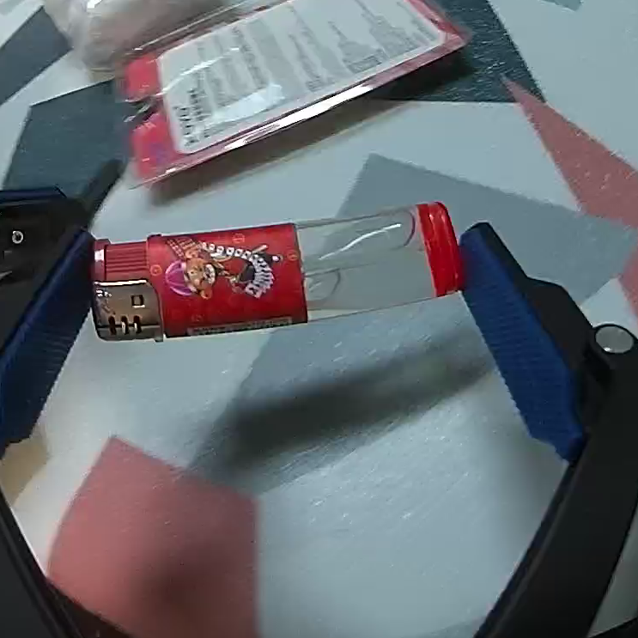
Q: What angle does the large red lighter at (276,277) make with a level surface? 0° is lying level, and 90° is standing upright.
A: 11°.
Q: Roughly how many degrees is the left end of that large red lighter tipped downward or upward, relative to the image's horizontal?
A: Down by 8°.
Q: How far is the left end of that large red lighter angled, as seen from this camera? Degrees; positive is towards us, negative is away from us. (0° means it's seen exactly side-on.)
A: 0
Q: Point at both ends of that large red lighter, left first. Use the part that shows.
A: (92,295) and (457,244)
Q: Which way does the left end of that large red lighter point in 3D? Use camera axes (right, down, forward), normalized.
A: (-0.98, 0.16, -0.07)
